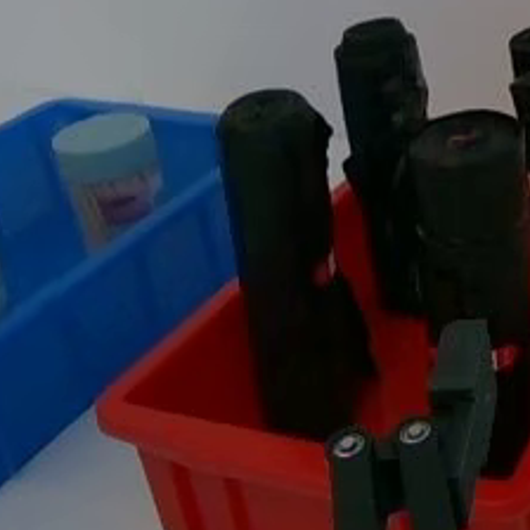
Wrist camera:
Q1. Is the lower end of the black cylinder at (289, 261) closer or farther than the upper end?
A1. farther

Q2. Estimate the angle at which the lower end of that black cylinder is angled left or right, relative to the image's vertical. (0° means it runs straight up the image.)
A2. right by 9°

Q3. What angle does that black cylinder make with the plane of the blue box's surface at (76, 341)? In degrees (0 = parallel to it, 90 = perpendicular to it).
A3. 3°

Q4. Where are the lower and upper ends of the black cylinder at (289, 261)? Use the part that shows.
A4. (319, 439) and (261, 91)

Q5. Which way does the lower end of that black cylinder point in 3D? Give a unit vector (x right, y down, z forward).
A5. [0.17, 0.82, 0.55]

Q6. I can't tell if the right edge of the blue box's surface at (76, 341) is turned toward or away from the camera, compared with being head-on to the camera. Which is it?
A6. away from the camera

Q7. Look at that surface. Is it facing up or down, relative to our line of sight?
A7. down

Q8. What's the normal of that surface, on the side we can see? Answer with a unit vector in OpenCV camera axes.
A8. [0.82, 0.24, -0.52]

